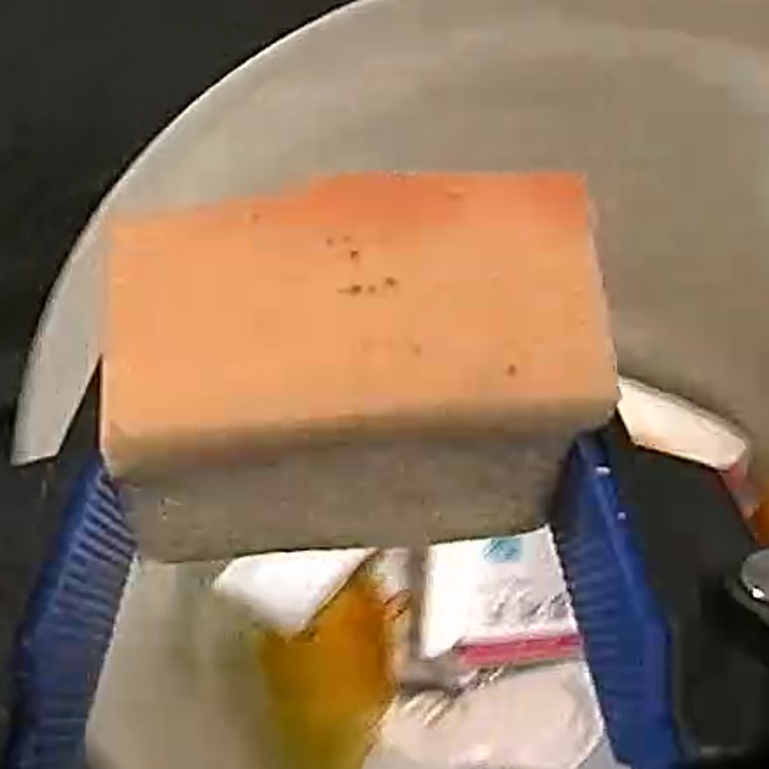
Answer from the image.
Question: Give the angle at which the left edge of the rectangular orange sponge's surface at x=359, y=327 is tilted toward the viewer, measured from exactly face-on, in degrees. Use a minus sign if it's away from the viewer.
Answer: 0

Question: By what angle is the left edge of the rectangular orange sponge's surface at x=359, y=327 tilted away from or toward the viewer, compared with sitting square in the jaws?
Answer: Away by 1 degree

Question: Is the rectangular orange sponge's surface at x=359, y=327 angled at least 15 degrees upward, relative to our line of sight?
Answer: Yes

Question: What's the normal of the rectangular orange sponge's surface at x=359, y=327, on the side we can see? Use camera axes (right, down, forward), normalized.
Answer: x=0.02, y=-0.40, z=-0.92

